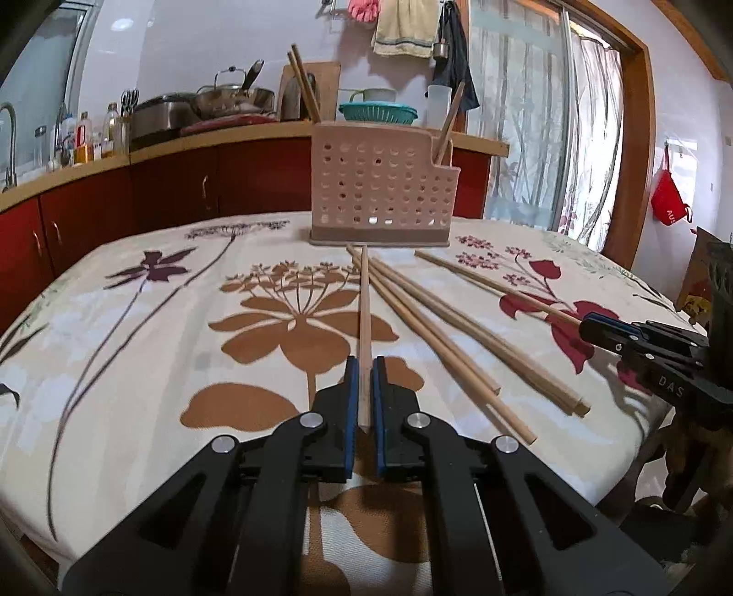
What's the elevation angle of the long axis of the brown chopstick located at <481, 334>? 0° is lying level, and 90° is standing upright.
1 deg

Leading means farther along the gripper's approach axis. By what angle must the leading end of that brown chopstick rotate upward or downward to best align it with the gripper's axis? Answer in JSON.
{"turn": "down", "degrees": 15}

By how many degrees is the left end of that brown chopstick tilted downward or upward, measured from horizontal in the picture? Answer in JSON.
{"direction": "up", "degrees": 35}

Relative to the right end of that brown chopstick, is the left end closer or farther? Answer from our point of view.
farther

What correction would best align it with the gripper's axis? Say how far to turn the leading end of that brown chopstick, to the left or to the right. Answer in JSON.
{"turn": "right", "degrees": 31}

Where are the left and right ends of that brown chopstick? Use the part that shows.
<369, 259> and <587, 413>

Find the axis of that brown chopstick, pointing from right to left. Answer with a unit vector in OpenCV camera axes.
(-0.51, -0.44, 0.74)

